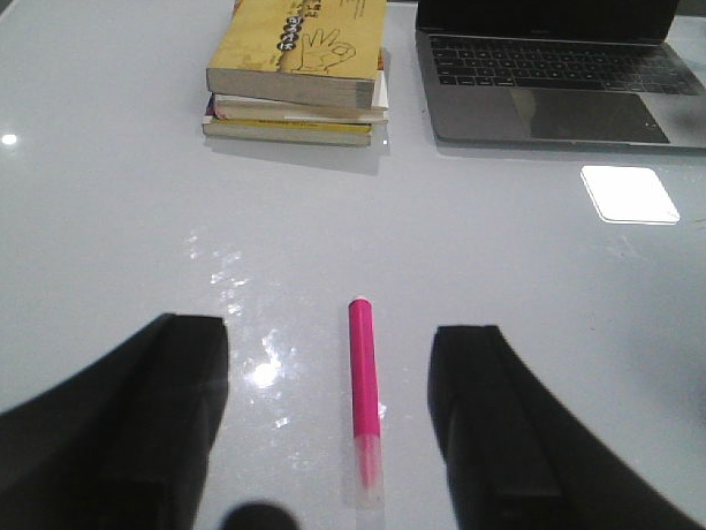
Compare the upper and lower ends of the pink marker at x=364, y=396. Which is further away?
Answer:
upper
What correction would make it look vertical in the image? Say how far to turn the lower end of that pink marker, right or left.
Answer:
turn it left by 3°
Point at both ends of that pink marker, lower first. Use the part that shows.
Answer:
x=370, y=507 and x=359, y=296
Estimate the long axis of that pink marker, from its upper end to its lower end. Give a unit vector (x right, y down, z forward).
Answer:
[0.04, 0.81, -0.59]
